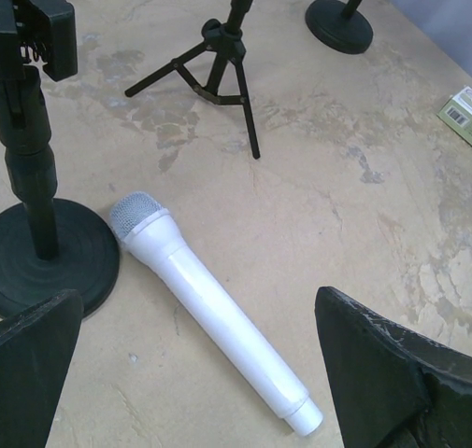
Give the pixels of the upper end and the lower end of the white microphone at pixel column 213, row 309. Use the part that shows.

column 121, row 199 and column 315, row 429

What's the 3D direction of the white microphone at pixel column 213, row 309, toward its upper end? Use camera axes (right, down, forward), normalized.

(-0.66, -0.75, 0.09)

